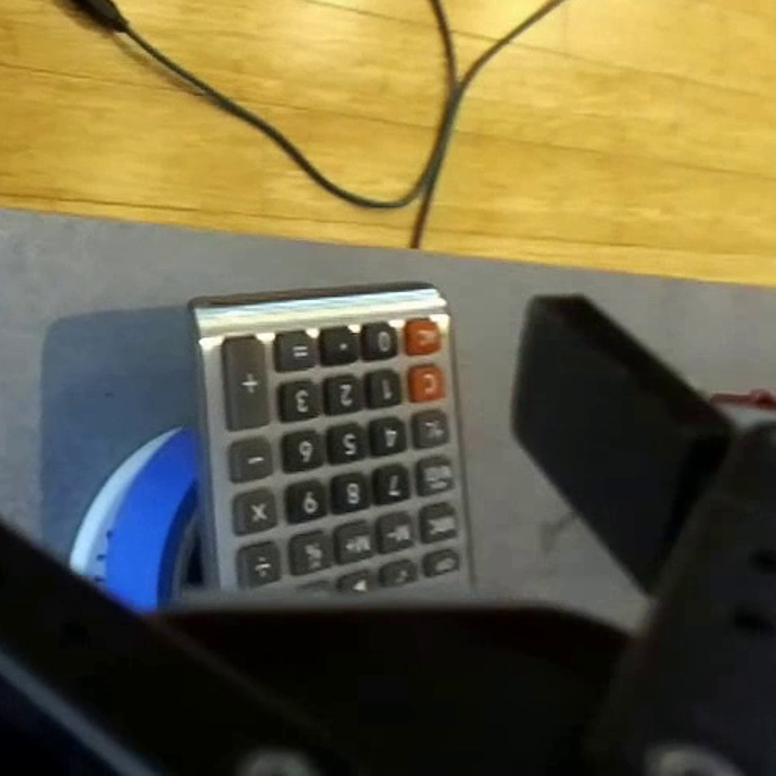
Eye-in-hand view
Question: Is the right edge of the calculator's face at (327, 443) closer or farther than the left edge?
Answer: Farther

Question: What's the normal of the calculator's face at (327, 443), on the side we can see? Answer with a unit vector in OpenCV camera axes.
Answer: x=0.74, y=0.02, z=-0.67

